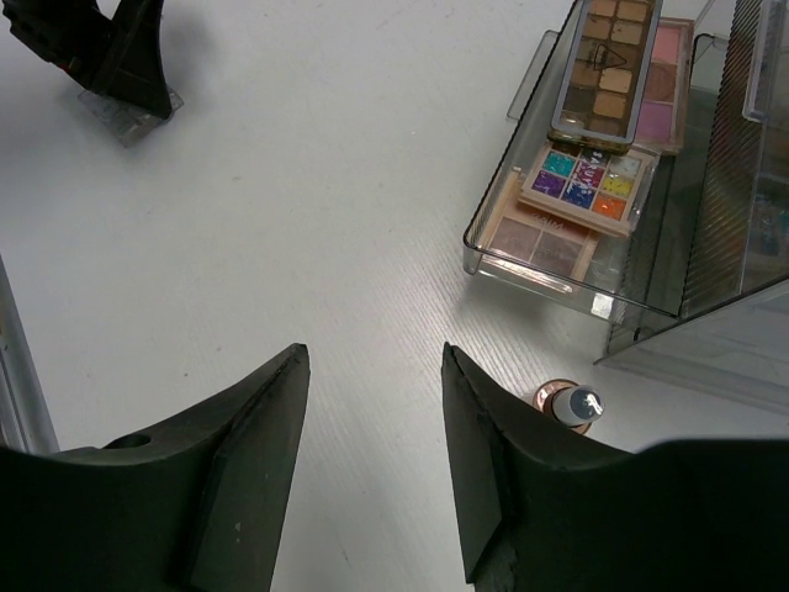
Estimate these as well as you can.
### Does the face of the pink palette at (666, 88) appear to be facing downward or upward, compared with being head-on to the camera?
Upward

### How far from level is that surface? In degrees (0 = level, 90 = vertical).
1 deg

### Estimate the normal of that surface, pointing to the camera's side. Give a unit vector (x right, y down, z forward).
[-0.05, -0.27, -0.96]

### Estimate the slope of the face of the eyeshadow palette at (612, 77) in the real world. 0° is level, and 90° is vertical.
1 deg

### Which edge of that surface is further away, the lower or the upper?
The upper edge

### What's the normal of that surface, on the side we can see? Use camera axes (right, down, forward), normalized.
[-0.08, -0.29, -0.95]

